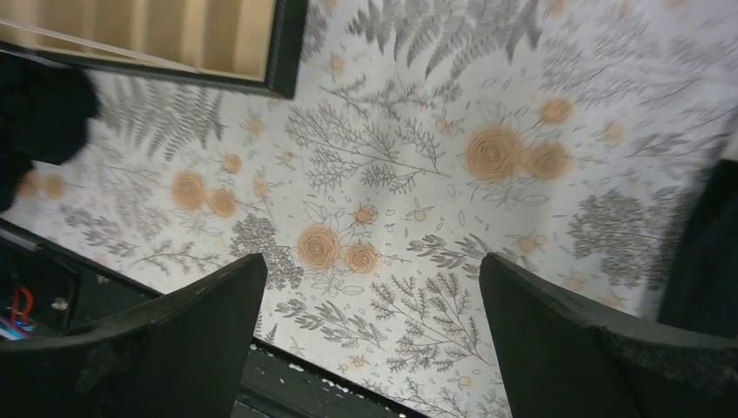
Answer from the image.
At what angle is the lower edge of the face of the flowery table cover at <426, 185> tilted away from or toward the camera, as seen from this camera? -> Away from the camera by 1°.
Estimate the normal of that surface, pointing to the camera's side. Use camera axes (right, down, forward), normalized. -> [-0.24, 0.08, -0.97]
